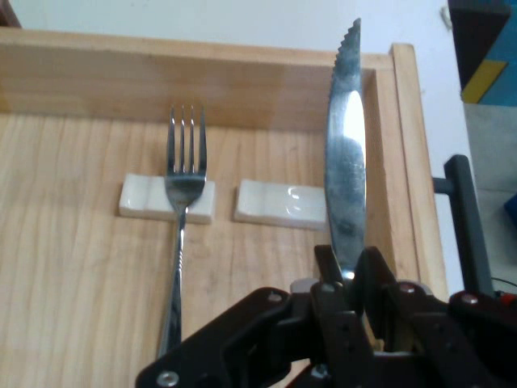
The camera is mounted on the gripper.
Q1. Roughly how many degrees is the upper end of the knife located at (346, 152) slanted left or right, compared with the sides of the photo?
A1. 0°

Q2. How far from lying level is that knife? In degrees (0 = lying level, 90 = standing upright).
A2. 21°

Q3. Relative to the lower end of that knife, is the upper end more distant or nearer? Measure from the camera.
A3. more distant

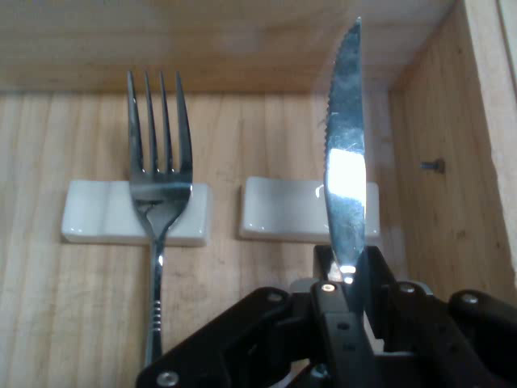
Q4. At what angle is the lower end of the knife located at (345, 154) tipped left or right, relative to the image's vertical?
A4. right by 1°

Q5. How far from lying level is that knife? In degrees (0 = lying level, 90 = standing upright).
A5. 9°

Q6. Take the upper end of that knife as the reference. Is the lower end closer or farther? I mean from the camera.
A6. closer

